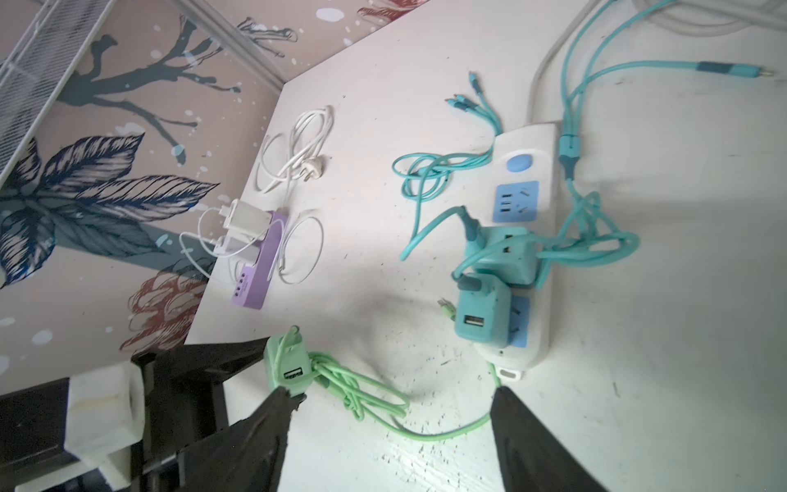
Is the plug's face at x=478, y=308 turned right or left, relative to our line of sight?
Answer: Left
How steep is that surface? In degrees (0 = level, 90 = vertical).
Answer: 4 degrees
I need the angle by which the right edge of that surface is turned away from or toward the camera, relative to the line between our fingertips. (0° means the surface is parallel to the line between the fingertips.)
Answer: 33 degrees toward the camera
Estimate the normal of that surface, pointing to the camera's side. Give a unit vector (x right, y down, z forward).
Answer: x=-0.54, y=-0.30, z=-0.79
